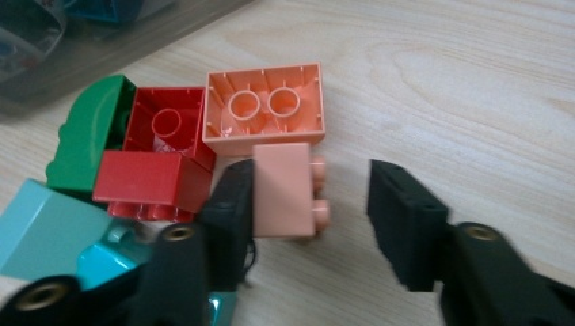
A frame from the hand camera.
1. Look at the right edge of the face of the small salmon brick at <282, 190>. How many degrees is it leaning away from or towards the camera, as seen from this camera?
Towards the camera by 4°
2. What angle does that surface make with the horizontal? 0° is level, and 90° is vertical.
3°
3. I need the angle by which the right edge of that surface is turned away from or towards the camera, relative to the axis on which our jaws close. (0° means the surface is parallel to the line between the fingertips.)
Towards the camera by 4°
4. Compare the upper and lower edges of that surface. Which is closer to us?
The lower edge
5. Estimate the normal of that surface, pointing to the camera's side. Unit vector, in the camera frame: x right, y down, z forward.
x=-0.06, y=-0.26, z=-0.96
